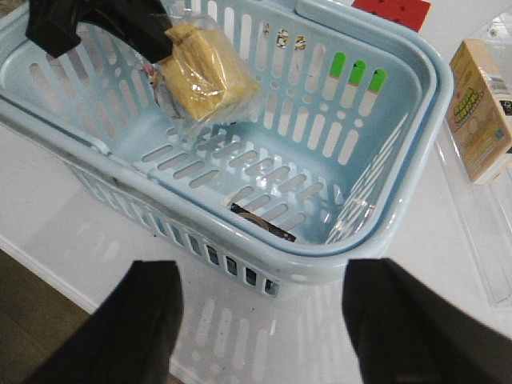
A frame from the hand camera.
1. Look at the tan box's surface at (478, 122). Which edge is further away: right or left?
Left
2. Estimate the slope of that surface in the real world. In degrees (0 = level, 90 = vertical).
89 degrees
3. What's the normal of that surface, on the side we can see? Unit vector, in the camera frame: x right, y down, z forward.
x=-1.00, y=0.00, z=-0.09
